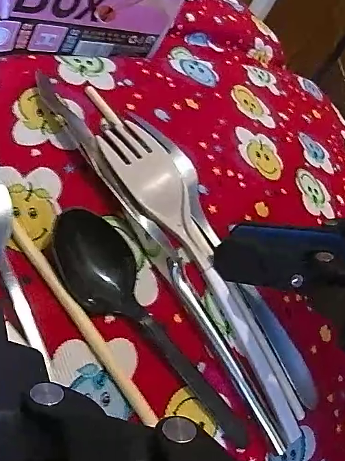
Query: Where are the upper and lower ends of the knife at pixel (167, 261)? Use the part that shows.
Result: (31, 77) and (278, 457)
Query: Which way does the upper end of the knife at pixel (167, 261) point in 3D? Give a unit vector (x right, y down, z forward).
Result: x=-0.58, y=-0.81, z=0.11
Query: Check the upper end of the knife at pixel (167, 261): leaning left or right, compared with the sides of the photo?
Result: left
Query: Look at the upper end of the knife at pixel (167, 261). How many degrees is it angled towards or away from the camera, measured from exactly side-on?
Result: 4 deg away from the camera
